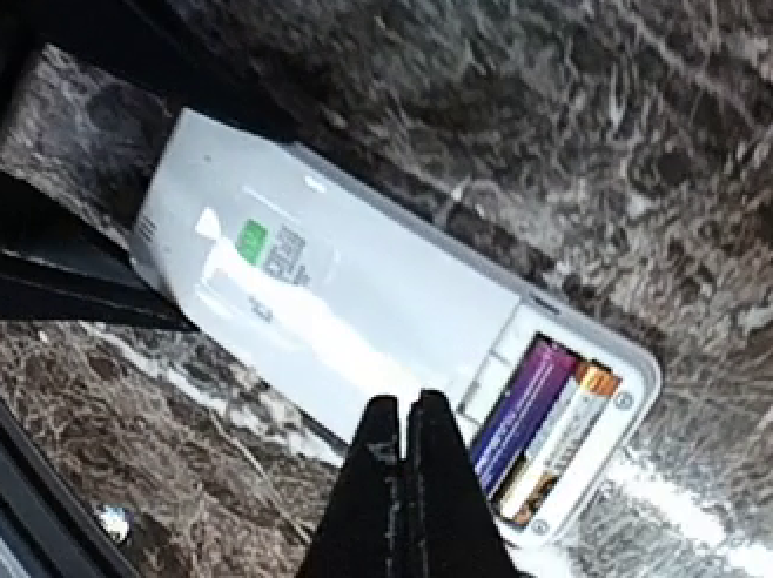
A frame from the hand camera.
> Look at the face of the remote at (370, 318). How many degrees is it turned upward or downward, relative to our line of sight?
Down by 10°.
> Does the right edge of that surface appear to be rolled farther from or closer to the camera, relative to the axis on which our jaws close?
Closer.
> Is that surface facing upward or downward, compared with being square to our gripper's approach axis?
Up.
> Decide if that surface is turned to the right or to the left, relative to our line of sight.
Left.
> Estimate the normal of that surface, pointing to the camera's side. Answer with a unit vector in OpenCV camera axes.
[-0.43, 0.13, -0.89]
